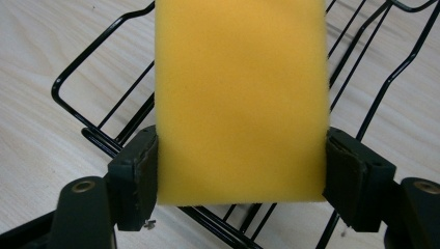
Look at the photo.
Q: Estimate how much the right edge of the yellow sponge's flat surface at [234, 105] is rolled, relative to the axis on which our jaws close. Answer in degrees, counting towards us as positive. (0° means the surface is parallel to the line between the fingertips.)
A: 1
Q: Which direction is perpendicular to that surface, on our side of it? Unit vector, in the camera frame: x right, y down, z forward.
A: (-0.01, 0.02, -1.00)
